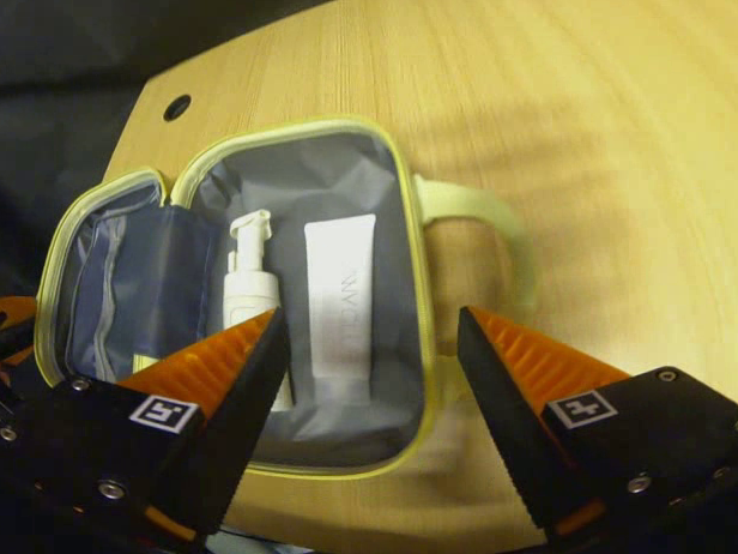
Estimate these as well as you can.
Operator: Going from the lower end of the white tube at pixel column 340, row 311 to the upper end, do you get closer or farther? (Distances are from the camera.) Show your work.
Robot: Ends: upper column 339, row 215; lower column 343, row 407
Axis, lower to upper (right, down, forward): x=-0.04, y=-0.97, z=0.26
Result: farther
